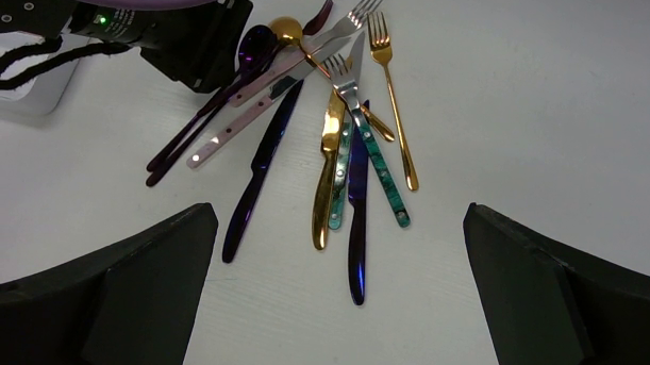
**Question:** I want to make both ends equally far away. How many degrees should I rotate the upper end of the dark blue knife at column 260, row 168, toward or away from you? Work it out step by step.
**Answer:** Ends: upper column 297, row 79; lower column 222, row 261
Axis, lower to upper (right, down, forward): (0.33, -0.92, 0.22)
Result: Turn it toward me by 12°

